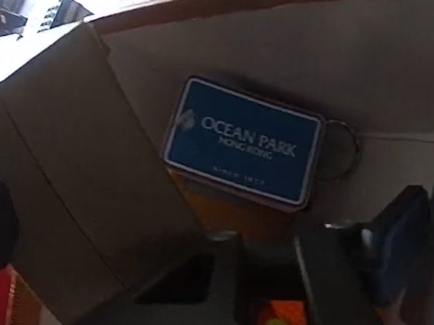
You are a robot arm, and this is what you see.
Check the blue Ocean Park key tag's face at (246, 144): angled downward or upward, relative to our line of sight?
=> Upward.
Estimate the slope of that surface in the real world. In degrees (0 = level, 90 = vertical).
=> 54 degrees.
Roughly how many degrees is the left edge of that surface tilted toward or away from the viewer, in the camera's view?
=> Toward the viewer by 9 degrees.
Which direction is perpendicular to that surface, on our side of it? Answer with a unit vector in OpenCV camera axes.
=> [0.10, -0.14, -0.98]
